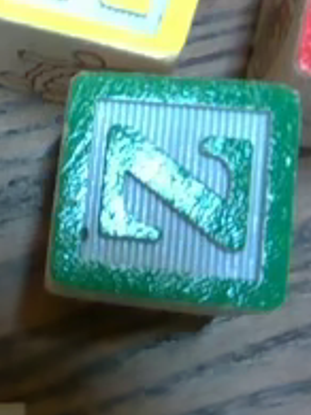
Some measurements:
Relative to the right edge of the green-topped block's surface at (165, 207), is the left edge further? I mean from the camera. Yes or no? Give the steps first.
Normal (right, down, forward): x=0.16, y=-0.16, z=-0.97
Result: No.
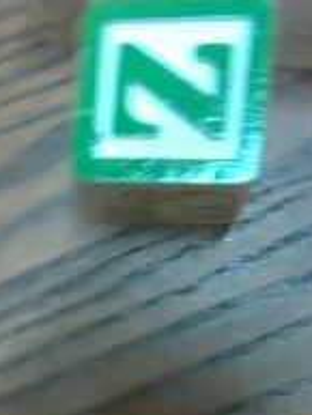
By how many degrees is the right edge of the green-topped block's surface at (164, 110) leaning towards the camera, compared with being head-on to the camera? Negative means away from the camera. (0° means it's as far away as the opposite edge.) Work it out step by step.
Normal (right, down, forward): x=-0.01, y=-0.21, z=-0.98
Result: 1
